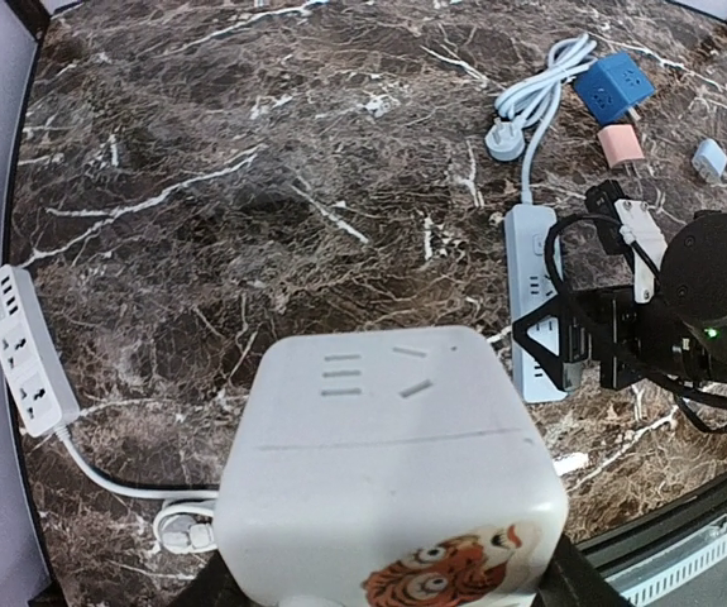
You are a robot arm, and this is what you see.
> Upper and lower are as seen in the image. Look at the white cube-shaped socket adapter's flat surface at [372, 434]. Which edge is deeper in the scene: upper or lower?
upper
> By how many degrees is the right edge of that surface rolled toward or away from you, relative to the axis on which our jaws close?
1° toward
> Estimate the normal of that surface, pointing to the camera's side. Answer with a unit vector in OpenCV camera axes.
[-0.06, -0.90, -0.42]
